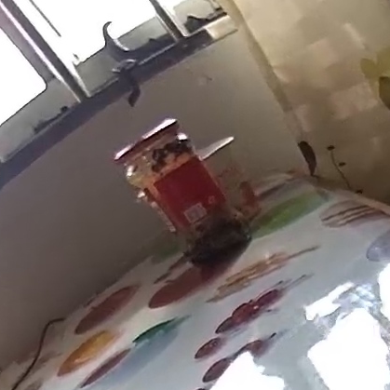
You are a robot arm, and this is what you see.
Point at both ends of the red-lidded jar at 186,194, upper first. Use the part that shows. 142,136 and 229,254
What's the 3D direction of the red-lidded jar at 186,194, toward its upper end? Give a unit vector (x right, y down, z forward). [-0.56, -0.82, -0.11]
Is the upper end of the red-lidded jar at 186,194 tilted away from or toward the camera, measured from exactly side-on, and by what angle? Toward by 6 deg.
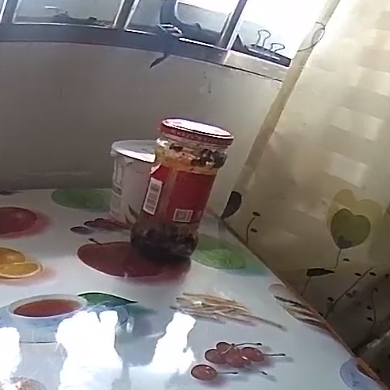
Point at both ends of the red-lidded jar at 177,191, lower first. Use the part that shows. 158,261 and 198,122
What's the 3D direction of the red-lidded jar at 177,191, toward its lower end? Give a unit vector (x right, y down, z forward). [-0.24, 0.94, 0.25]
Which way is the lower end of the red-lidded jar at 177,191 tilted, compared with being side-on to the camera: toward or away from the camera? Away.
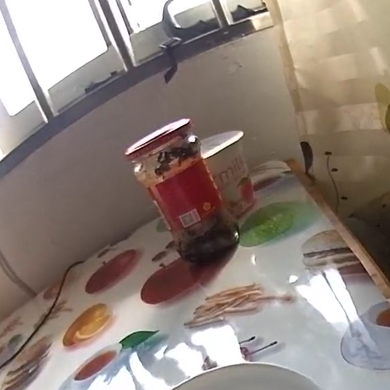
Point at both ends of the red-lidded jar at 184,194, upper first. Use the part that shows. 156,130 and 214,259
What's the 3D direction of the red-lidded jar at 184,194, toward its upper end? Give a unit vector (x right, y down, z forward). [-0.41, -0.88, -0.25]
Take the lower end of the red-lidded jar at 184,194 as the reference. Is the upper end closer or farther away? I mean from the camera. Closer.
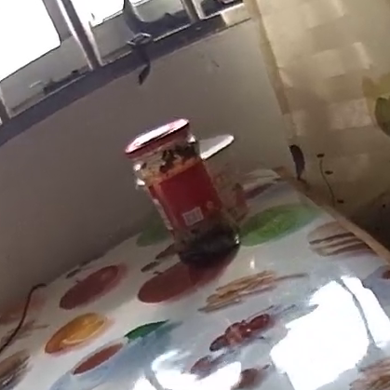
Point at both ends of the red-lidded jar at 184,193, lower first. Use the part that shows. 216,258 and 153,128
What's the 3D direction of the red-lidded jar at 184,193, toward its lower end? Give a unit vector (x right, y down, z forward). [0.43, 0.87, 0.23]
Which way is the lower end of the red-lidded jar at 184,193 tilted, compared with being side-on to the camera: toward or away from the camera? Away.
